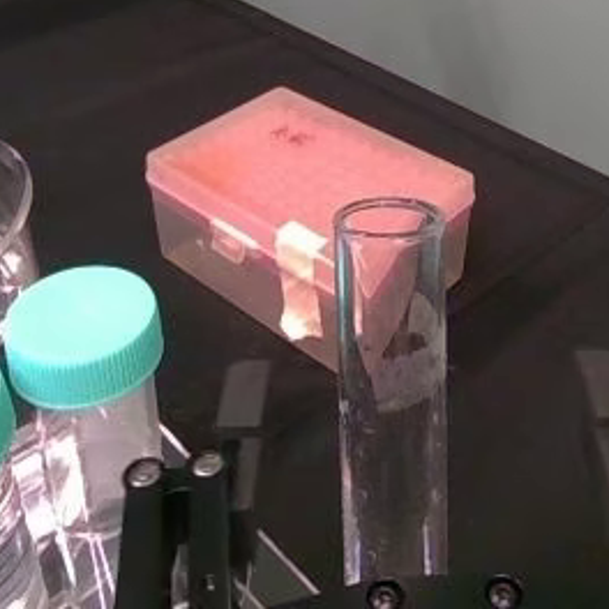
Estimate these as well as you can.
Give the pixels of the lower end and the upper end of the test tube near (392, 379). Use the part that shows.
(395, 584) and (389, 197)

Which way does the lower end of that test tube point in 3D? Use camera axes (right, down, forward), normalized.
(0.05, 0.86, 0.50)

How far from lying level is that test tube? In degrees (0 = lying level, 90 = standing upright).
77 degrees

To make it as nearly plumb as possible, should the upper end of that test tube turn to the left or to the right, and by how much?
turn it to the right by 2 degrees

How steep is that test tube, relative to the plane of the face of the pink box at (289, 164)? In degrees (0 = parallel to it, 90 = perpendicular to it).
77 degrees

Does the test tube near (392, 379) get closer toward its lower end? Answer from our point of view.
nope

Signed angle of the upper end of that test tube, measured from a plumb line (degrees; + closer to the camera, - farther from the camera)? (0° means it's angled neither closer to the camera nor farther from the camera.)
-13

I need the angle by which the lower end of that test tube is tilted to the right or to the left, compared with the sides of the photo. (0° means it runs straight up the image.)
to the right by 1 degree

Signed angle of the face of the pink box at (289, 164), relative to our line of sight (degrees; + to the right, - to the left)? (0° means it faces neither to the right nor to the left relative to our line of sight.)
-3

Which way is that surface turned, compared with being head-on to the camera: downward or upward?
upward

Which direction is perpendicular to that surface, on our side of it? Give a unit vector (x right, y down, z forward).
(-0.03, -0.73, -0.69)

